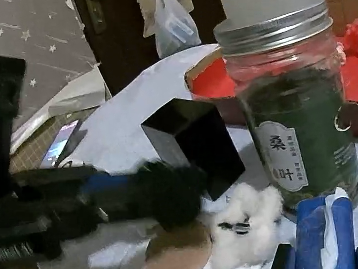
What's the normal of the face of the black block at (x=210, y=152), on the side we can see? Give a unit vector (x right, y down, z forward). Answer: [0.44, 0.17, -0.88]
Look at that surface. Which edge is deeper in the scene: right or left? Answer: right
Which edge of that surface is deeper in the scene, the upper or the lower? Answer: lower
